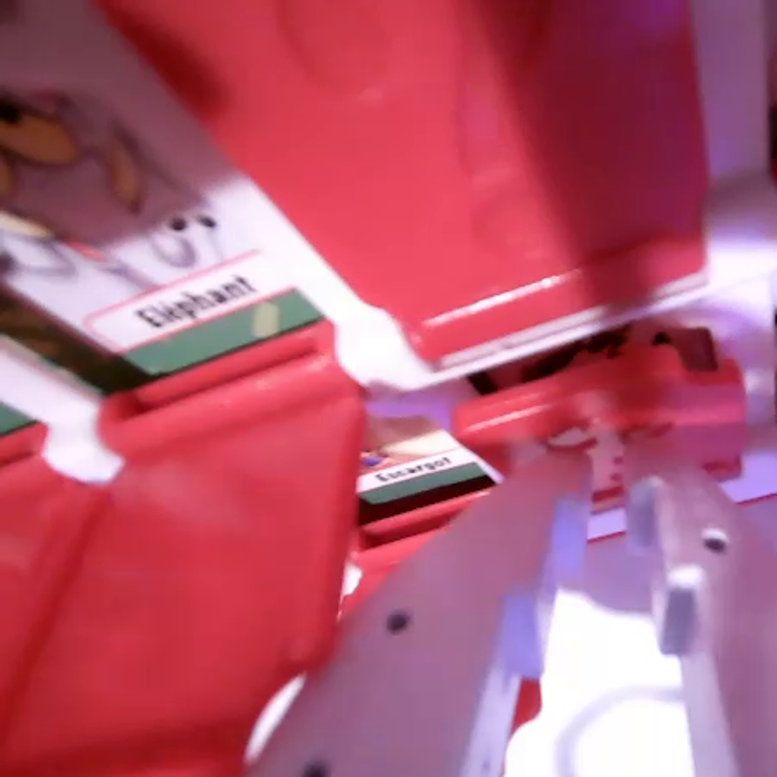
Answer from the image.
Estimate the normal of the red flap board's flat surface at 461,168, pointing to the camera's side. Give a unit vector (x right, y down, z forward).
x=-0.02, y=0.80, z=-0.60
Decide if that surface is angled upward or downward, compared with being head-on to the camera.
Downward.
